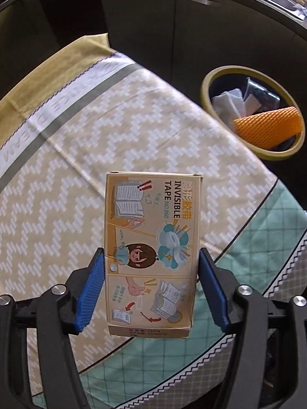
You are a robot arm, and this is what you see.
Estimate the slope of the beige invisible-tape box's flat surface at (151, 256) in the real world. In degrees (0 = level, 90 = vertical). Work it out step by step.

Normal (right, down, forward): [0.00, -0.03, -1.00]
Up: [-0.01, -0.18, -0.98]
Result: 9°

